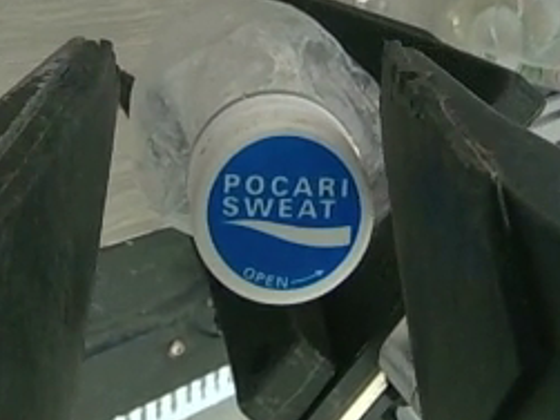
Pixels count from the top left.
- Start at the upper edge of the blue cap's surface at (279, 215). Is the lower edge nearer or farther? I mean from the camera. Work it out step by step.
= Normal (right, down, forward): [0.02, 0.23, -0.97]
Result: Farther.
